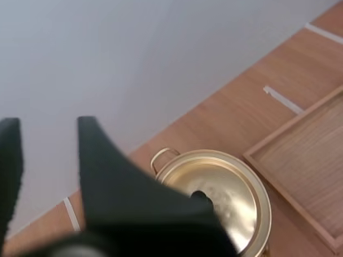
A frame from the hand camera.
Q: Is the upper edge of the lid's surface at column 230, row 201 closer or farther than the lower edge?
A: farther
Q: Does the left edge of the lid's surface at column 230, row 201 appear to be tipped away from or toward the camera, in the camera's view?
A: away
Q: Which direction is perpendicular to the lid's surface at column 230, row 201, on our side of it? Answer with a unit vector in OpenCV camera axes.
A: x=-0.29, y=-0.50, z=-0.82
